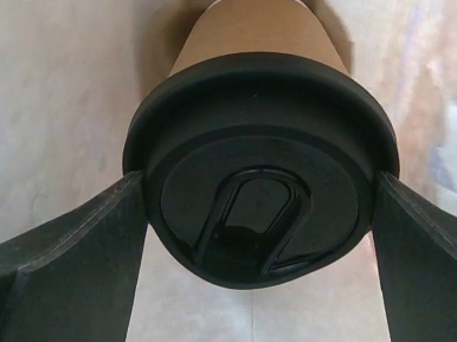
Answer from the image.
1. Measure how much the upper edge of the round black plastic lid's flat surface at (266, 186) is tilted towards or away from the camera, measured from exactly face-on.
towards the camera by 41°
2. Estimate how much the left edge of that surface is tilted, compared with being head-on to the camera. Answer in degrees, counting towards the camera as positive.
0
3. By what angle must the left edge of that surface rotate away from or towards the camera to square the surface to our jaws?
0°
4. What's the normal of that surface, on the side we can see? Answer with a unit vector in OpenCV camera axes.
[-0.06, 0.63, -0.77]
